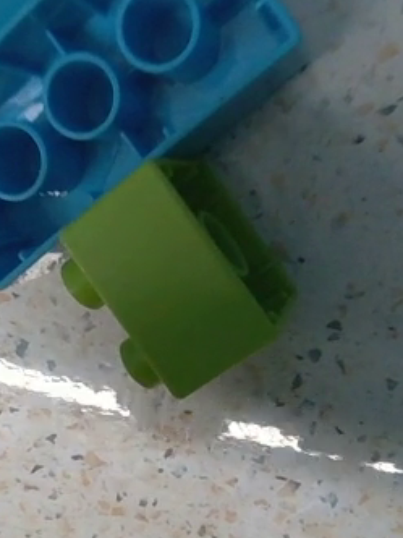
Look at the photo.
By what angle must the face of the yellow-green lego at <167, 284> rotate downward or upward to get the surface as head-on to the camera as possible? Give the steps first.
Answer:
Normal (right, down, forward): (-0.21, 0.14, -0.97)
Result: turn it up by 10 degrees
